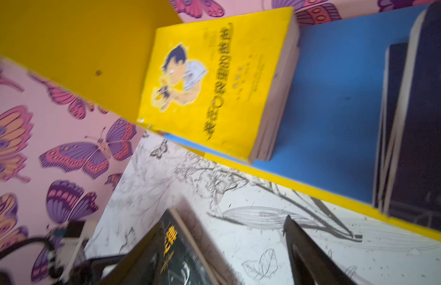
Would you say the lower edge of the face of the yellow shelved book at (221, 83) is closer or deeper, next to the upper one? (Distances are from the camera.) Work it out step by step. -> Normal (right, down, forward): (-0.55, -0.12, -0.83)
Result: closer
